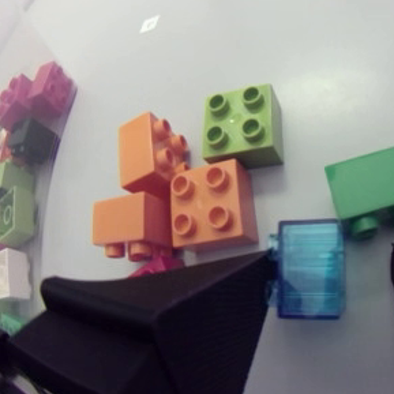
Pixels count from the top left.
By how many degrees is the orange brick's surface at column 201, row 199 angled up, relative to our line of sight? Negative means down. 19
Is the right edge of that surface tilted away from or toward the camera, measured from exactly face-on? toward the camera
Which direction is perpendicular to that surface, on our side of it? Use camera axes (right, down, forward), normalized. (-0.47, -0.29, -0.83)
